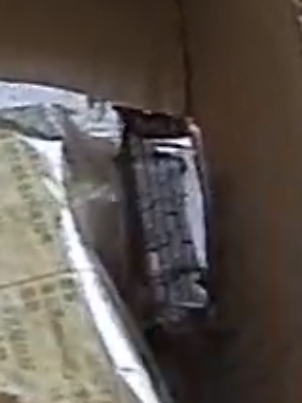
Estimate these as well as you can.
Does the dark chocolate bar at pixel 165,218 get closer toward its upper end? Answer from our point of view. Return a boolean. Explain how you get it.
Ends: upper 154,104; lower 175,333
Axis, lower to upper (right, down, forward): (-0.06, -0.76, 0.64)
Result: False

